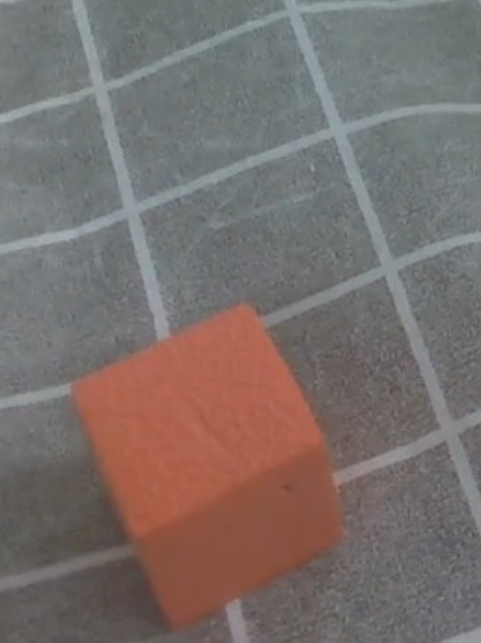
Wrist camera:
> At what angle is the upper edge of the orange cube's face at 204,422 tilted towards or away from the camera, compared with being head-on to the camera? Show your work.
Normal (right, down, forward): [-0.14, -0.56, -0.81]
Result: 32° away
